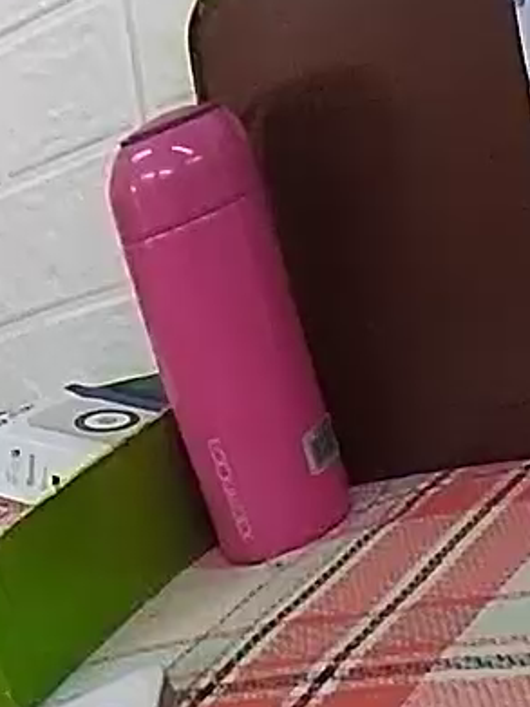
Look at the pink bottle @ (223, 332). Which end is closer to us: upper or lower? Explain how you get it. Ends: upper (160, 117); lower (301, 546)
Axis, lower to upper (right, down, forward): [-0.36, -0.91, -0.22]
Result: the upper end
